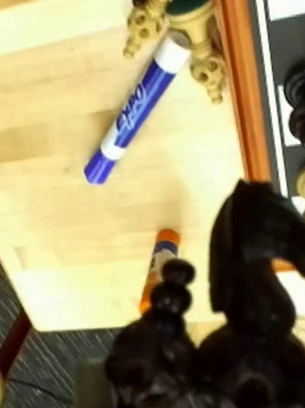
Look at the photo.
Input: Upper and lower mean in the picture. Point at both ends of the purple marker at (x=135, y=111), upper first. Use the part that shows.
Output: (x=185, y=35) and (x=90, y=182)
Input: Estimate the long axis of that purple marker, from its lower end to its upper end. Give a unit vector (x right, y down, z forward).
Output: (0.50, -0.64, -0.59)
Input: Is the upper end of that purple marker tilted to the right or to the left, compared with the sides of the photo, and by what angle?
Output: 33 degrees right
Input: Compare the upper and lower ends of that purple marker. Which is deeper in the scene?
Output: lower
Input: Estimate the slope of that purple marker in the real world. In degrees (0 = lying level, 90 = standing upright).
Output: 2 degrees
